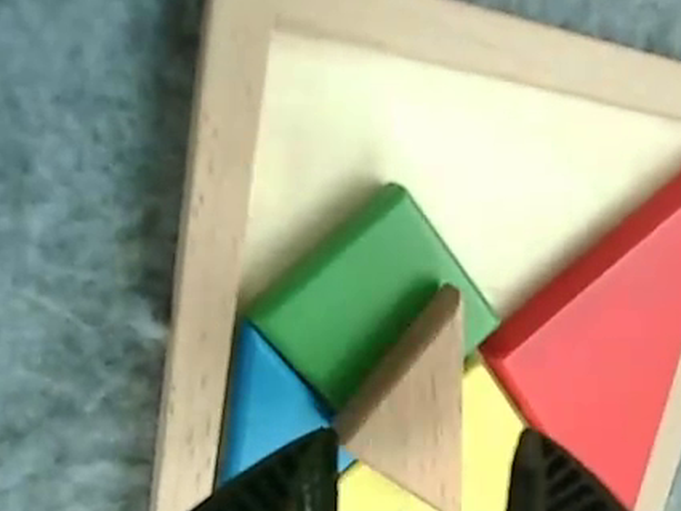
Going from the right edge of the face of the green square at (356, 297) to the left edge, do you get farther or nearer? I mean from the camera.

Nearer.

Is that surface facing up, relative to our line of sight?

Nope.

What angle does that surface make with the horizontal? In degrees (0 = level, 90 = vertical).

2°.

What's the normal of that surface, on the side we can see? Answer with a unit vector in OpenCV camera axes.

(0.33, 0.22, -0.92)

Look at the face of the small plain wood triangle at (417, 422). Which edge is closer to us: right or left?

Left.

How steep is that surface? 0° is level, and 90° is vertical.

5°.

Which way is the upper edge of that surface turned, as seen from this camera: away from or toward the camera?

Toward.

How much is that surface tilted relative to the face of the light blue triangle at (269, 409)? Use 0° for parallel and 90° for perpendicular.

5°.

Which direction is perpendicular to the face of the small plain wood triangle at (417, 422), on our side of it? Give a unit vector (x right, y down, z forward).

(0.42, 0.21, -0.88)

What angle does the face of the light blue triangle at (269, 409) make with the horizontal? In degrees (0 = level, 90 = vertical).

1°.

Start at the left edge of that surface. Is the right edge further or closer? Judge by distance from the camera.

Further.

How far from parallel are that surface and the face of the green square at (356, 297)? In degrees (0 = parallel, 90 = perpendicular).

1°.

